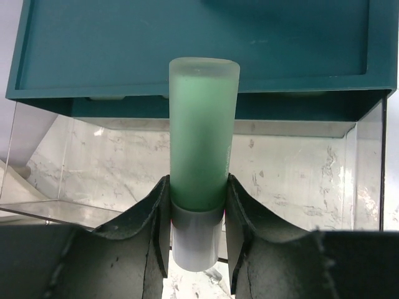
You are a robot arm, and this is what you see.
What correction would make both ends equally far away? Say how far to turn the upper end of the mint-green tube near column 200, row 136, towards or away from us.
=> turn it 25 degrees away from us
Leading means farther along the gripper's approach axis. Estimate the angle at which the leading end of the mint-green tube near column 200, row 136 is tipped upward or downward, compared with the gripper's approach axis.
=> 66 degrees upward
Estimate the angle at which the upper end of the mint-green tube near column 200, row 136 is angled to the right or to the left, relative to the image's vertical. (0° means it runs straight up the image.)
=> 6 degrees to the right
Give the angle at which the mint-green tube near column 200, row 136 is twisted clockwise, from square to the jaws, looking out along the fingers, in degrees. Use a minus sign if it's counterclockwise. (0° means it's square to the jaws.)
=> 6
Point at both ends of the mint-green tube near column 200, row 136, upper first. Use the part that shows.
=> column 208, row 58 and column 193, row 211
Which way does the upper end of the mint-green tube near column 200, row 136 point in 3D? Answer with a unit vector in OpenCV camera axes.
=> (0.09, -0.89, -0.44)
